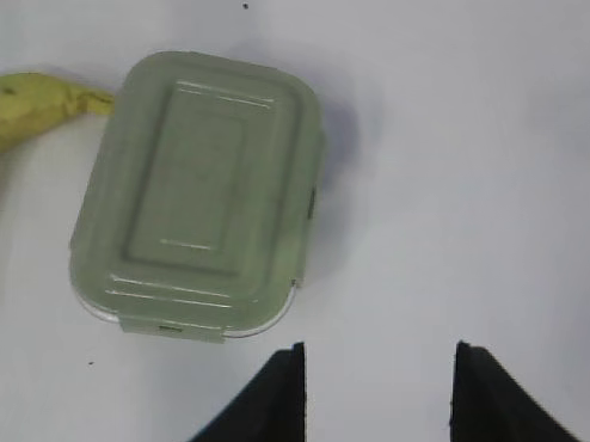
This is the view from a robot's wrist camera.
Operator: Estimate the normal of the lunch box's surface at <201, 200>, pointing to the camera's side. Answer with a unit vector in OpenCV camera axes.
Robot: (0.03, -0.36, -0.93)
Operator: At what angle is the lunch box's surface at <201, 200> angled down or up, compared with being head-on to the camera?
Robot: 23 degrees up
